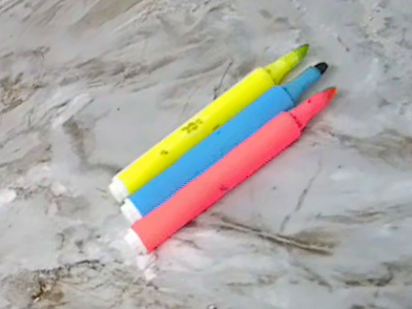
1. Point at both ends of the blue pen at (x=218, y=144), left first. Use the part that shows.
(x=124, y=216) and (x=325, y=63)
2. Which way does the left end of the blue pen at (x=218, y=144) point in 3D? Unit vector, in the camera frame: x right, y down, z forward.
x=-0.76, y=0.58, z=-0.31
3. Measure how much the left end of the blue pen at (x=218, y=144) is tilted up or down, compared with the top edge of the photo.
down by 37 degrees
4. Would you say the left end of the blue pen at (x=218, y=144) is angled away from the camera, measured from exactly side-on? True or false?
false
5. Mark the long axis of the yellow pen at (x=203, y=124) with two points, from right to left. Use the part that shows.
(x=308, y=45) and (x=111, y=193)
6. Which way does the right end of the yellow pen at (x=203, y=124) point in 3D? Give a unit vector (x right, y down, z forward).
x=0.76, y=-0.57, z=0.30
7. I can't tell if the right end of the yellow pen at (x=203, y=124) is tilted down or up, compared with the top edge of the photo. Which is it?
up
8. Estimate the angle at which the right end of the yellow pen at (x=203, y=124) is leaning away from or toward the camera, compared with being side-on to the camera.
away by 19 degrees
